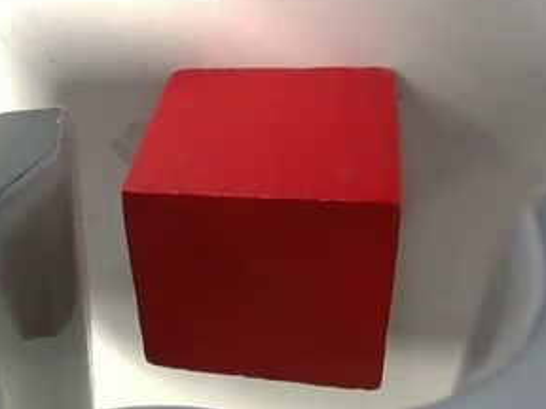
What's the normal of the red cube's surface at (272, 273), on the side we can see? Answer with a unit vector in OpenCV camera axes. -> x=-0.09, y=0.54, z=-0.83
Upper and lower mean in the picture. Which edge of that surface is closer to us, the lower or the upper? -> the upper edge
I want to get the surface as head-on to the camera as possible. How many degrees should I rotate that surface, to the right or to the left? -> turn it to the right by 8 deg
